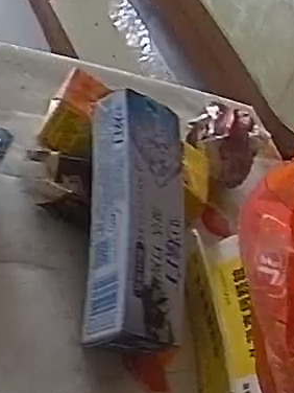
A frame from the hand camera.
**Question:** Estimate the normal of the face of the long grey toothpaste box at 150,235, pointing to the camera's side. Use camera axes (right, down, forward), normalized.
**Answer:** (0.64, -0.36, -0.68)

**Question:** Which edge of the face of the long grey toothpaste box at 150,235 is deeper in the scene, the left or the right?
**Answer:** the right edge

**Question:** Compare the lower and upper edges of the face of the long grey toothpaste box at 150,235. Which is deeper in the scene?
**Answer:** the upper edge

